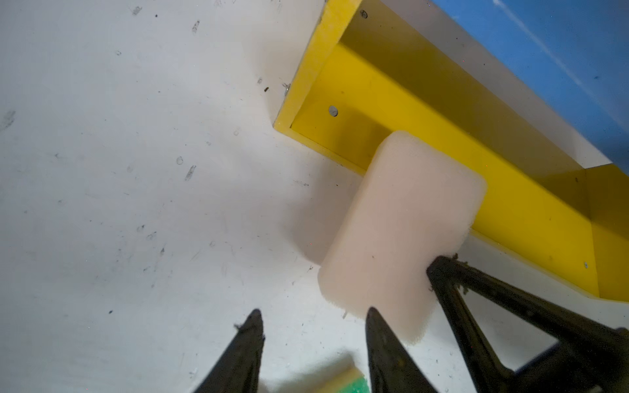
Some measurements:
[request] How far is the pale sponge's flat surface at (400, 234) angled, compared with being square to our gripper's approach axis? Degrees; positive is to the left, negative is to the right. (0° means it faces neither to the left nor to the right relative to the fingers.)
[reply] -4
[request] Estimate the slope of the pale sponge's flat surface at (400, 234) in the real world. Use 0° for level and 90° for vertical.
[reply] 21 deg
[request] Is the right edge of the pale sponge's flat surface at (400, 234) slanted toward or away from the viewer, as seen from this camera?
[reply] Away from the viewer
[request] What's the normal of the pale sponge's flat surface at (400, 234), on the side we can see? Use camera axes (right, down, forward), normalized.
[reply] (0.08, -0.01, -1.00)
